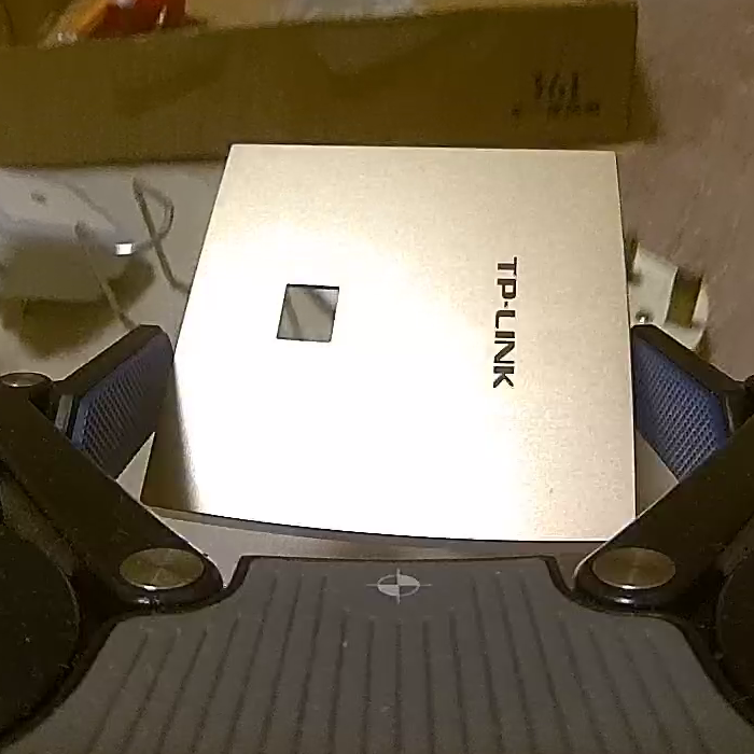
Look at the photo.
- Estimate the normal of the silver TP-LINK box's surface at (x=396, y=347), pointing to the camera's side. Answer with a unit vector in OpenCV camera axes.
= [-0.11, -0.39, -0.92]
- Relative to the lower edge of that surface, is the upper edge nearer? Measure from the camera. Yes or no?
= No
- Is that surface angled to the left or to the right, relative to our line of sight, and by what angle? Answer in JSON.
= {"direction": "left", "degrees": 5}
